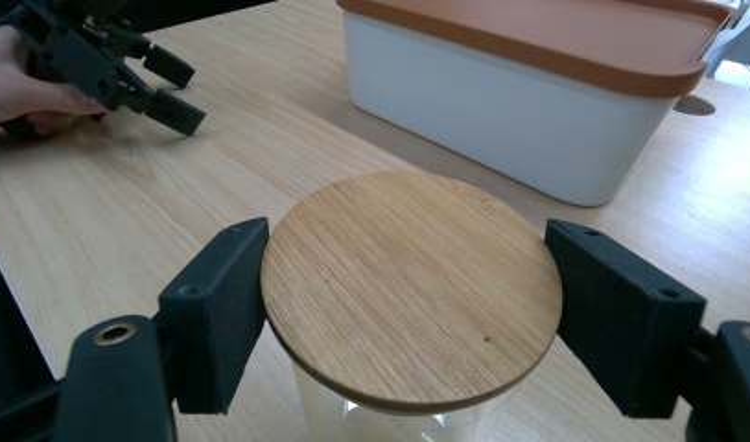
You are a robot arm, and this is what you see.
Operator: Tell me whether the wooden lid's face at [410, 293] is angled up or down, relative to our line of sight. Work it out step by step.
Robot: Normal (right, down, forward): [0.01, -0.73, -0.68]
Result: up
